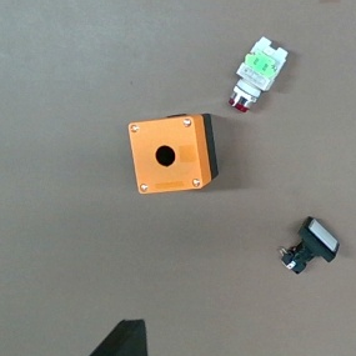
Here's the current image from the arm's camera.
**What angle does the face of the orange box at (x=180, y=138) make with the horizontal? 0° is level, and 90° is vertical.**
1°

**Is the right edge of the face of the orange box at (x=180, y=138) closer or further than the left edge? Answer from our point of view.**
Closer

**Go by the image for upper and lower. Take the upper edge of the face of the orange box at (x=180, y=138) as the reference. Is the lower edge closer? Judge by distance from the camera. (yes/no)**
No

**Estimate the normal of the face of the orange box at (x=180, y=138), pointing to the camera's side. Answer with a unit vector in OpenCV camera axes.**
(-0.35, 0.21, -0.91)

